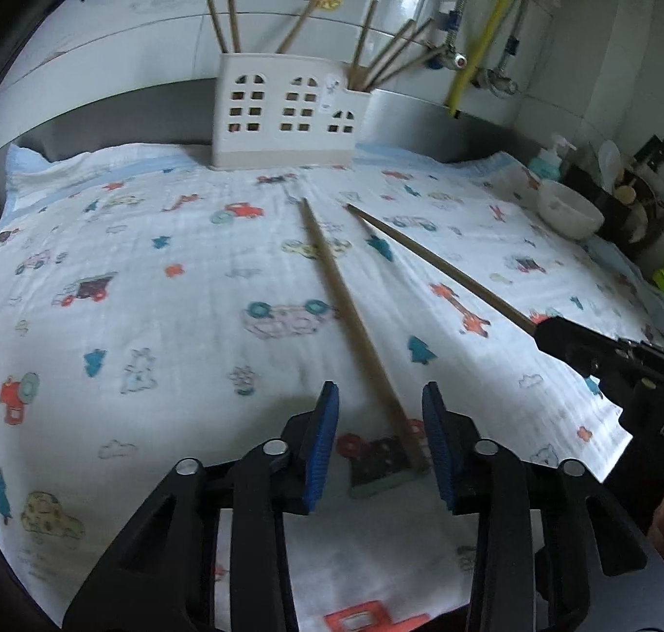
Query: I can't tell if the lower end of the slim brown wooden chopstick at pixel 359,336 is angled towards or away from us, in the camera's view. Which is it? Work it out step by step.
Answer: Ends: lower 421,472; upper 302,199
Axis, upper to lower (right, down, forward): (0.27, 0.72, -0.63)
Result: Towards.
